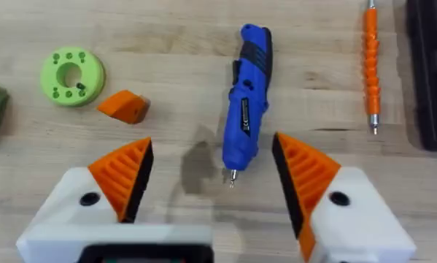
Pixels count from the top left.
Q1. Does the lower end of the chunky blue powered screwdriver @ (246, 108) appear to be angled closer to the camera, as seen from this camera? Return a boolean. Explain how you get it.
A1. Ends: lower (231, 187); upper (261, 25)
Axis, upper to lower (right, down, forward): x=-0.19, y=0.97, z=-0.14
Result: true

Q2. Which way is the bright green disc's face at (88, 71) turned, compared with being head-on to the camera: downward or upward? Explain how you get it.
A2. Normal (right, down, forward): x=0.02, y=-0.09, z=-1.00
Result: upward

